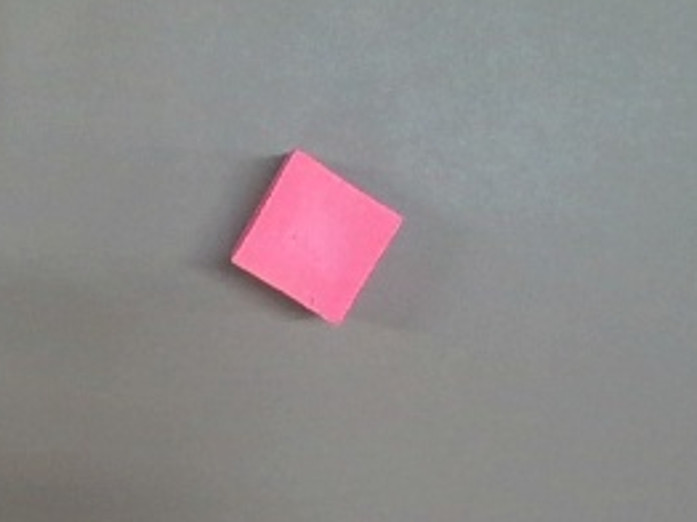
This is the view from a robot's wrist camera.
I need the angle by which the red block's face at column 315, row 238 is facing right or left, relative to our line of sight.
right by 6°
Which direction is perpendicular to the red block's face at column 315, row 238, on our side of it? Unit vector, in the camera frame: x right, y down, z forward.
x=0.13, y=0.08, z=-0.99
